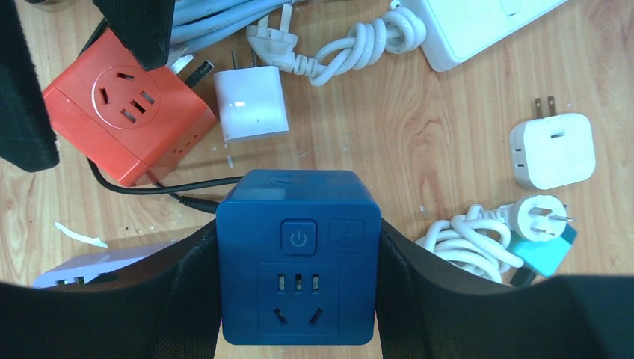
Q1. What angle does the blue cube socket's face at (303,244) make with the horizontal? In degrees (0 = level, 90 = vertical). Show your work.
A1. Normal (right, down, forward): [0.02, 0.19, -0.98]
Up: [0.20, 0.04, -0.98]
Result: 13°

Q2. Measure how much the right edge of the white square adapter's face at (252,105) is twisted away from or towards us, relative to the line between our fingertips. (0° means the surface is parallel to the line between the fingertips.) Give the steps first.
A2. Normal (right, down, forward): [0.22, 0.02, -0.98]
Line between the fingertips: [1.00, 0.00, 0.01]
Result: away from us by 12°

